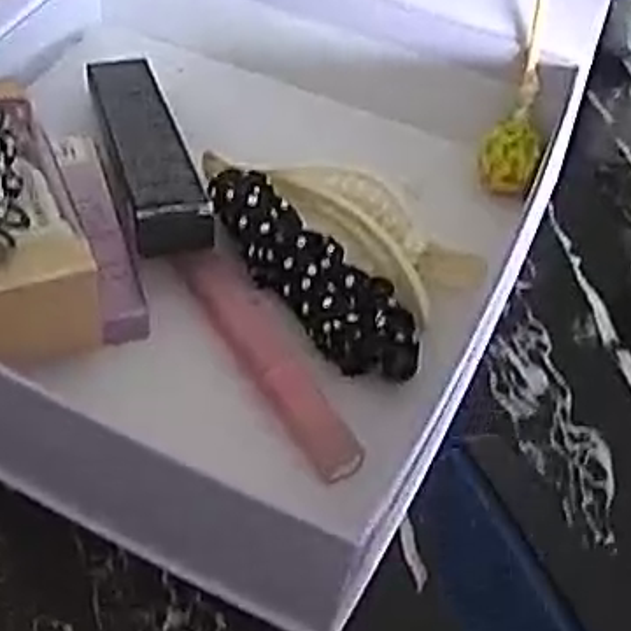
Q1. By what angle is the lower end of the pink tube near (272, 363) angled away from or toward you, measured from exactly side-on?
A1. Toward me by 30°

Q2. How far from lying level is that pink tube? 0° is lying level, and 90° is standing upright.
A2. 0°

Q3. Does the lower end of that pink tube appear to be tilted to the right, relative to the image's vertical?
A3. Yes

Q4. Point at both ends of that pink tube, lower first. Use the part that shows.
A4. (349, 477) and (195, 250)

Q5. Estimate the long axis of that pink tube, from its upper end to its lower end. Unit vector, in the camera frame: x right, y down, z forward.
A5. x=0.52, y=0.70, z=-0.50

